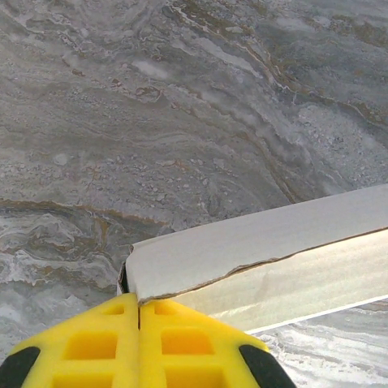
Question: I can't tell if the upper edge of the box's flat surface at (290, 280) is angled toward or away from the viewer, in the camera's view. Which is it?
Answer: Toward

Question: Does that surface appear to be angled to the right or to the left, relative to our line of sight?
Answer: Right

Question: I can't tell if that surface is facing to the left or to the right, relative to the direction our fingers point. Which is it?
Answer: Right

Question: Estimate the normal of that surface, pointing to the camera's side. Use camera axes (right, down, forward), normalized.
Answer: [0.39, 0.24, -0.89]

